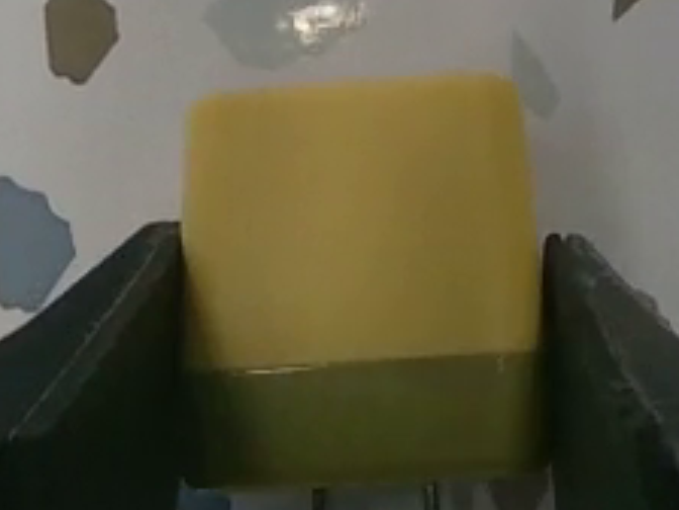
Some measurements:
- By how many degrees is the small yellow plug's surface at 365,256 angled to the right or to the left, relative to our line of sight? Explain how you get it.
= Normal (right, down, forward): (-0.13, -0.19, -0.97)
Result: left by 7 degrees
